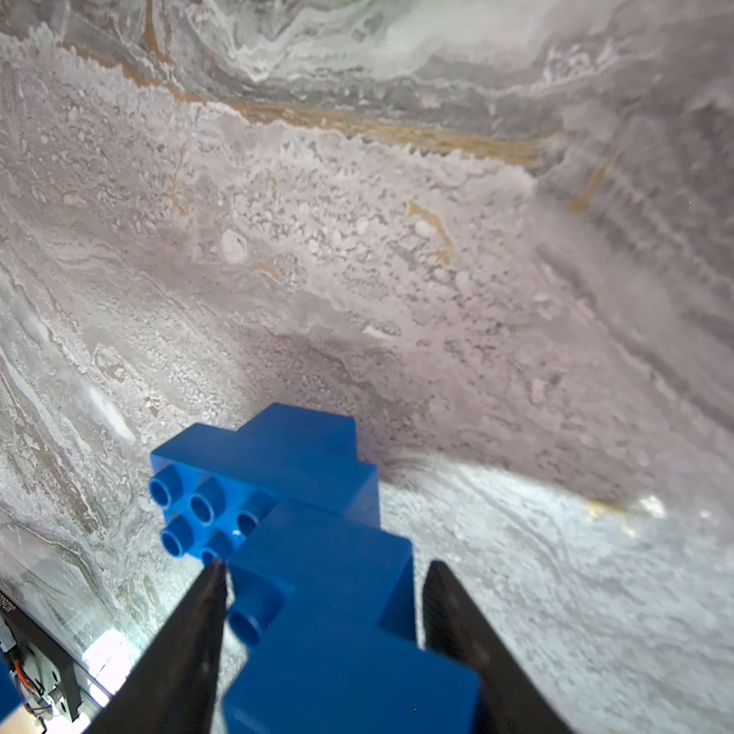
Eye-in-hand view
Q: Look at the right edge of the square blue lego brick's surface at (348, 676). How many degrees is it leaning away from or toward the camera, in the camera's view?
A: 0°
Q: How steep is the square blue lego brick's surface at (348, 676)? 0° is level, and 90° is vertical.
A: 89°
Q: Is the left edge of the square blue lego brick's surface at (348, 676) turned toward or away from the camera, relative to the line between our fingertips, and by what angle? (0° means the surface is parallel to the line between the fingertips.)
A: Away by 3°
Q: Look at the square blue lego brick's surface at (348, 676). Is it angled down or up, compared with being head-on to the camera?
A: Up
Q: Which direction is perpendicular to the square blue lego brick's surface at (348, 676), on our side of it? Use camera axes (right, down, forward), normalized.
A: [0.00, -0.92, -0.39]
